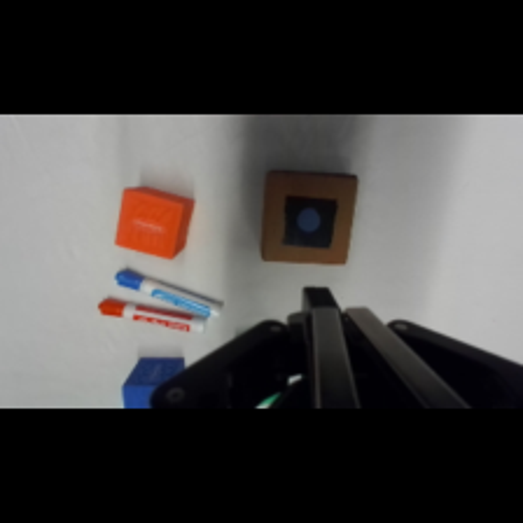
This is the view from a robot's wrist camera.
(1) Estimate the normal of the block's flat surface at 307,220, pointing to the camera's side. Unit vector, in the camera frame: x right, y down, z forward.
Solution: [0.01, 0.25, -0.97]
